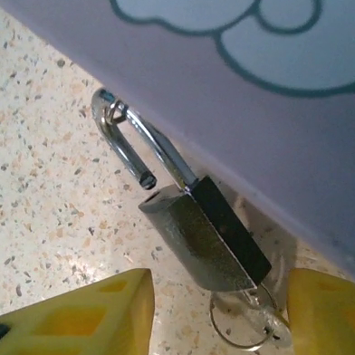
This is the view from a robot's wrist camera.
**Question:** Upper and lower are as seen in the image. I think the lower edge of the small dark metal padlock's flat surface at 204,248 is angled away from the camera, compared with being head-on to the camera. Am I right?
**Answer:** yes

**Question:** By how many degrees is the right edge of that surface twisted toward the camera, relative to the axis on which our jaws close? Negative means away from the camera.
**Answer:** 28

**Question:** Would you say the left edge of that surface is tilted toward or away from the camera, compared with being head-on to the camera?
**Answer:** away from the camera

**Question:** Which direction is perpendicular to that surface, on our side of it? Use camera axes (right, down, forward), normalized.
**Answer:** [-0.55, 0.43, -0.72]

